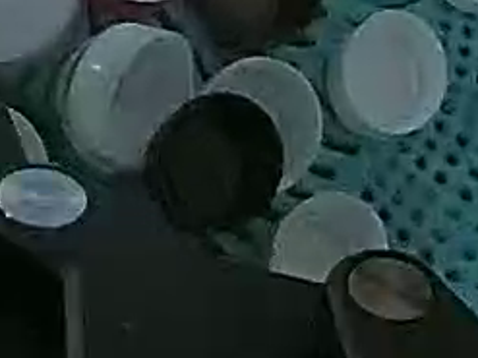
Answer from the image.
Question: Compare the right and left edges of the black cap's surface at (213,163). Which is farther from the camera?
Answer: the right edge

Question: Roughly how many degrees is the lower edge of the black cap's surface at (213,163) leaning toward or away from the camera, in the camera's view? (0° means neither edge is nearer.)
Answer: 3° toward the camera

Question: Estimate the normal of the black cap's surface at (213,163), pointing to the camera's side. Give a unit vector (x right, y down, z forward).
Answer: [0.34, -0.04, -0.94]

